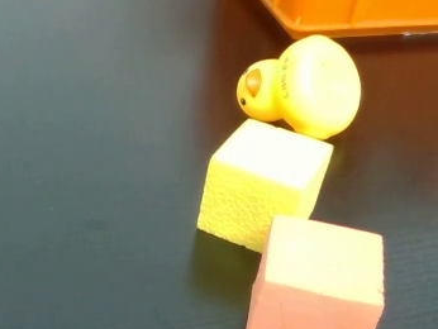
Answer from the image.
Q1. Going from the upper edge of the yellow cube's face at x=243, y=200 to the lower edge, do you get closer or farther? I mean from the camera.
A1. Farther.

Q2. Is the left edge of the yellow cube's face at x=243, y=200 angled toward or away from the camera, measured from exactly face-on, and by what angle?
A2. 26 deg away.

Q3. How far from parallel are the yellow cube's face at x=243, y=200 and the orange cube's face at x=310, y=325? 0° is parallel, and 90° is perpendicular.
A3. 14 deg.

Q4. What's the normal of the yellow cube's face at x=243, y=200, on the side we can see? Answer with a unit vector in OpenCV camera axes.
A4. x=-0.41, y=0.44, z=-0.80

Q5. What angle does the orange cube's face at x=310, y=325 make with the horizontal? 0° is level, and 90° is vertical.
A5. 85 deg.

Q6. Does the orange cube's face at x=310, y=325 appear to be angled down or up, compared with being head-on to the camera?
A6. Down.

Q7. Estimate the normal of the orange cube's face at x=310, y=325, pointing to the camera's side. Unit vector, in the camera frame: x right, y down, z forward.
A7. x=-0.17, y=0.47, z=-0.87

